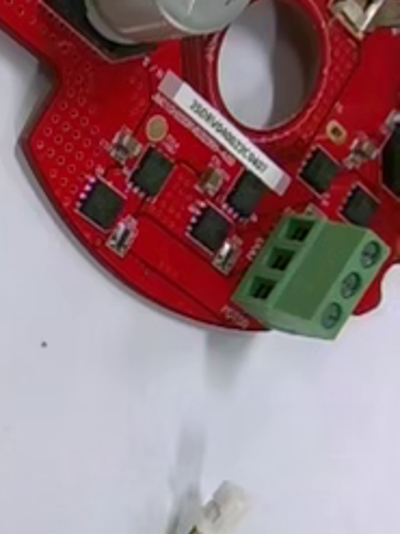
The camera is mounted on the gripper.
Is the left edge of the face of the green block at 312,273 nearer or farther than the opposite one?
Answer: farther
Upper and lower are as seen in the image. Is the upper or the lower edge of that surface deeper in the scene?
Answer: the upper edge
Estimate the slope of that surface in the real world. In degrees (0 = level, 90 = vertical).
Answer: 72 degrees
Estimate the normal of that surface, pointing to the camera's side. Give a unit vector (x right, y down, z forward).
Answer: [-0.38, -0.41, -0.83]
